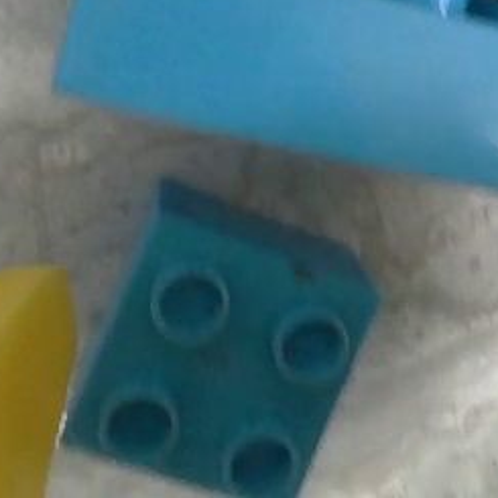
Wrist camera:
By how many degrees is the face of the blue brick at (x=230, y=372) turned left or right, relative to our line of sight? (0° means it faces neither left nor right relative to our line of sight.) 3° right.
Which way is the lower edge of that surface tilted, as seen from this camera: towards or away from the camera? Away.
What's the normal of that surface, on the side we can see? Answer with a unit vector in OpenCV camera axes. [0.06, 0.31, -0.95]
